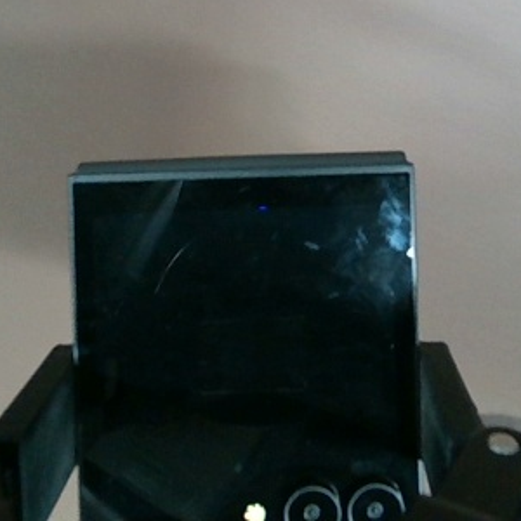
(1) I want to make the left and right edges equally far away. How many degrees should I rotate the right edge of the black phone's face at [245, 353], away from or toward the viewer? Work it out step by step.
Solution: Normal (right, down, forward): (-0.02, 0.20, -0.98)
Result: turn it away from the viewer by 2°
